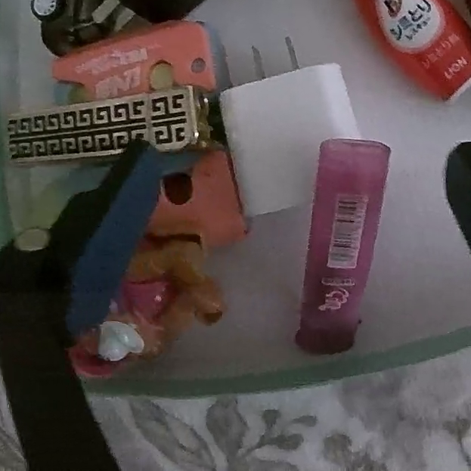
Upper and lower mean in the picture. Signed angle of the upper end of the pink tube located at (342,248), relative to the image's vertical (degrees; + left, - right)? -10
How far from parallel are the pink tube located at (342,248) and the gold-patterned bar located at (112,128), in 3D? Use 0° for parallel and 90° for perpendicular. 71°
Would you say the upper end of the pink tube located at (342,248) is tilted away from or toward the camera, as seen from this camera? toward
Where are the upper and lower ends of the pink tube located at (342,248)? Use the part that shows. (361,138) and (320,355)
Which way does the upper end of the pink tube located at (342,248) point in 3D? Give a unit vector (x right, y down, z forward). [0.05, -0.81, -0.58]
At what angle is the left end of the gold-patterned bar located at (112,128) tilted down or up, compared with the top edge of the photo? 9° down
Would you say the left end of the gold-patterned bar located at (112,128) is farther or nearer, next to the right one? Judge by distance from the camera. farther
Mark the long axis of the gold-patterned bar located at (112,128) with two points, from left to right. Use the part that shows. (5,143) and (220,110)
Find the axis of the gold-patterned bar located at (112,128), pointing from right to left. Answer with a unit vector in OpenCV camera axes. [-0.94, 0.11, 0.33]
